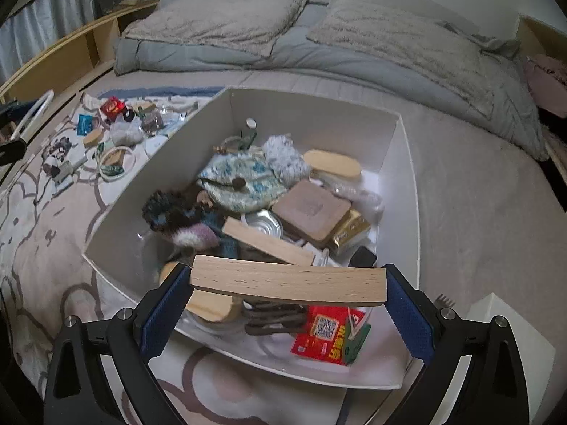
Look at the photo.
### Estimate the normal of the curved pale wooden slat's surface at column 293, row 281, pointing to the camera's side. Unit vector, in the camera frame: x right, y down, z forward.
(-0.07, -0.46, -0.89)

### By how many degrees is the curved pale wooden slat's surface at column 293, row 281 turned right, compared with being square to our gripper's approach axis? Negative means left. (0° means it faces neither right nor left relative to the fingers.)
-5

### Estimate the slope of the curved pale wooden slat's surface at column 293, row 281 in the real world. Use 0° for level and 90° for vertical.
10°

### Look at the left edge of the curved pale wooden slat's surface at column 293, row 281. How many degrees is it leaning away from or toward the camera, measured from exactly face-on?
2° away

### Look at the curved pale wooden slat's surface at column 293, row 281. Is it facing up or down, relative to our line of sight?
up

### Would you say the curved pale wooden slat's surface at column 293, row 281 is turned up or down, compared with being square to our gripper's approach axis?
up

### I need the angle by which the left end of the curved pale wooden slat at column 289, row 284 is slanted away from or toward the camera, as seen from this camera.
4° away

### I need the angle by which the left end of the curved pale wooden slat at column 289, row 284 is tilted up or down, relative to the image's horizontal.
5° up

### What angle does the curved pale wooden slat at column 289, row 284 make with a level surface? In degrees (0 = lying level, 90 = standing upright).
5°

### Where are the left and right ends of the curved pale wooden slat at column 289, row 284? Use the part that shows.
column 191, row 270 and column 387, row 287

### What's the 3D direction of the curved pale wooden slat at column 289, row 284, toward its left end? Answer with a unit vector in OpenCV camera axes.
(-0.99, -0.07, 0.11)

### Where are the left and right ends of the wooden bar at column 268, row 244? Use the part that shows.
column 224, row 224 and column 314, row 263

